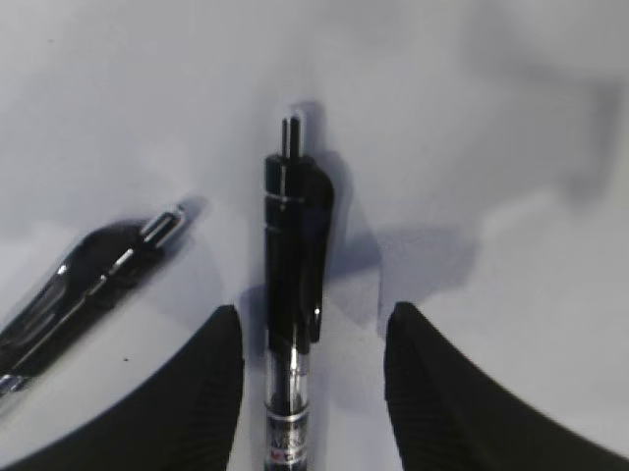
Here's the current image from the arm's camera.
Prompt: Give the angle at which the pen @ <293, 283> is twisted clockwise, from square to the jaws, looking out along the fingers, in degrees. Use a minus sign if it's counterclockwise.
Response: 3

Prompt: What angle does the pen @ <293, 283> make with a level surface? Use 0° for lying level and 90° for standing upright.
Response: 2°

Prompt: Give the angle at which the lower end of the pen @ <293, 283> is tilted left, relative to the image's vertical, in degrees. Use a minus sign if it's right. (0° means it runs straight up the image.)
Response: 3

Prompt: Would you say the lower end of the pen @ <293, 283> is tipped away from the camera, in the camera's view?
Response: yes

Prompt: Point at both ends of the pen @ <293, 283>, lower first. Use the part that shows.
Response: <285, 470> and <301, 116>

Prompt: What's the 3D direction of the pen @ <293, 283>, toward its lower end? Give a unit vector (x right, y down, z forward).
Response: [-0.05, 0.95, 0.31]

